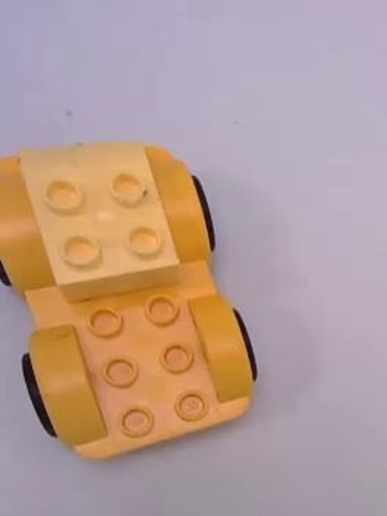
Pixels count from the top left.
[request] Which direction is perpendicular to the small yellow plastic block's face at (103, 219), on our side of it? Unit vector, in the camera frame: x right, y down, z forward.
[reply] (0.07, -0.31, -0.95)
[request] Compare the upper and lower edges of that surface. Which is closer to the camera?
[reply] the lower edge
